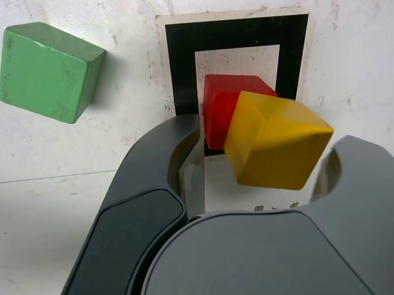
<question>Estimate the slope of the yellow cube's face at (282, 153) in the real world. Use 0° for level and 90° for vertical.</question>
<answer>8°</answer>
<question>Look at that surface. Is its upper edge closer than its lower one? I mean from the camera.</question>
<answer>yep</answer>
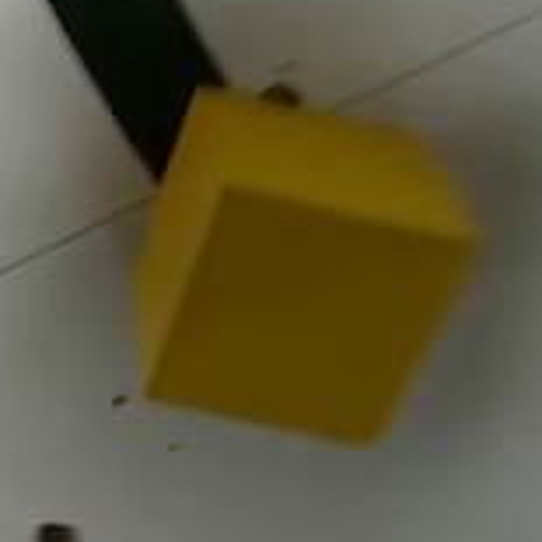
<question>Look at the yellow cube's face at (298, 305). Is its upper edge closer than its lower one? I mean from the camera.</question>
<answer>yep</answer>
